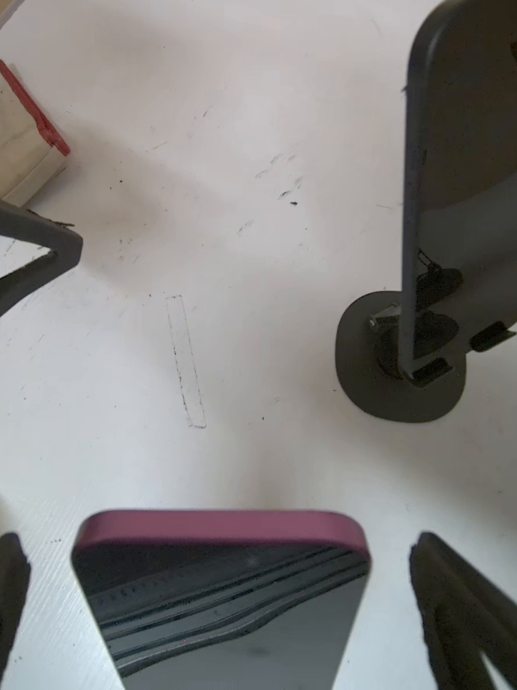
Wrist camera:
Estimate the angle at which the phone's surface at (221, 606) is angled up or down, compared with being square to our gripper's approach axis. 6° down
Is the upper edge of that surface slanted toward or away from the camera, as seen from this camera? toward
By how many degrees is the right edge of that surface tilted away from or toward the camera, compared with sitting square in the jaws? 1° away
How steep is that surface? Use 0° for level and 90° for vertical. 48°
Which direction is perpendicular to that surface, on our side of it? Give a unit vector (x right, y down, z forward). x=0.11, y=0.56, z=-0.82
